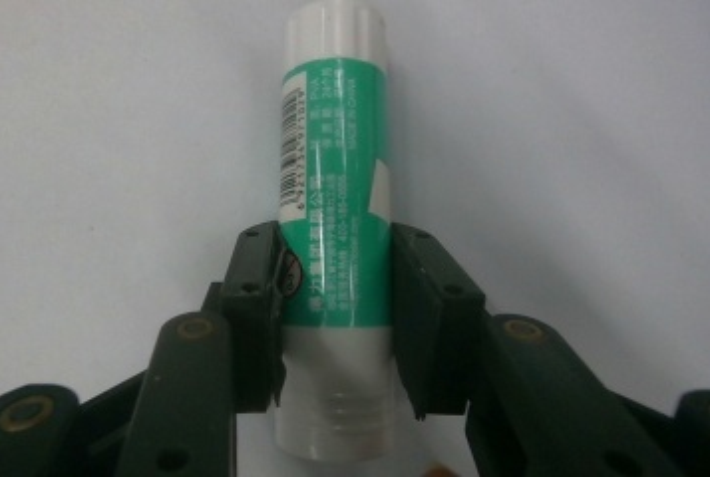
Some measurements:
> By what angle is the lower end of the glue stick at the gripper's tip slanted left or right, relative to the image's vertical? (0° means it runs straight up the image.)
1° right
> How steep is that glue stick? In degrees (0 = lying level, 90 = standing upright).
4°
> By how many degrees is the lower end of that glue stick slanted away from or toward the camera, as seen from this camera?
4° toward
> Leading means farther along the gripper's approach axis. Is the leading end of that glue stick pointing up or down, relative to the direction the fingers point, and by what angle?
70° up
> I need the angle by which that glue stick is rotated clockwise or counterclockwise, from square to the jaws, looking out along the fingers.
1° counterclockwise
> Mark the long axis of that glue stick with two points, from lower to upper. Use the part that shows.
(336,461) and (332,0)
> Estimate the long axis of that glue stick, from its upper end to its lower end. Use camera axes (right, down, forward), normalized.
(0.01, 1.00, -0.05)
